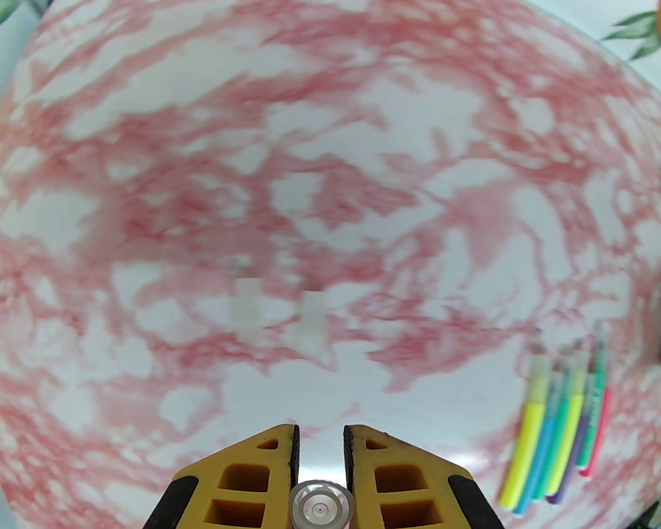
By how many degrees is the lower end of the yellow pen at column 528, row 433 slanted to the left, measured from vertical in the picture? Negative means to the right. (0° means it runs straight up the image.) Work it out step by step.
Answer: Ends: lower column 506, row 508; upper column 543, row 355
Result: 14
